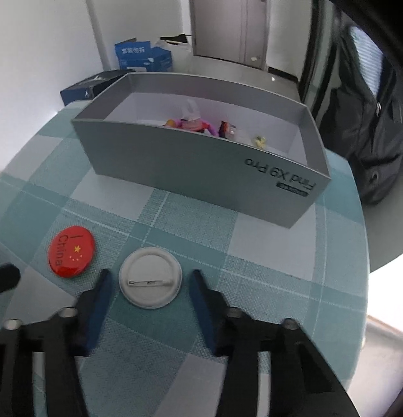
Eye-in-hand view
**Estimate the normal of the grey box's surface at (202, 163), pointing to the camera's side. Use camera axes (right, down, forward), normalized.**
[-0.27, 0.80, -0.53]

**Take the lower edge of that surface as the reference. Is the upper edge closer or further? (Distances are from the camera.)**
closer

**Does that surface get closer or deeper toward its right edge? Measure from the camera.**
closer

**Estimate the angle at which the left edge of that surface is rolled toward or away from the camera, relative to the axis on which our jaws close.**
away from the camera by 23°

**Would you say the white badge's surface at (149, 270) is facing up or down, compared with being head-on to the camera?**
up

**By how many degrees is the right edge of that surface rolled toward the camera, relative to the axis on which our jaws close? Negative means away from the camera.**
6

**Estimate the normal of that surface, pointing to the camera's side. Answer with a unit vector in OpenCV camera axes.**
[0.11, -0.54, -0.83]

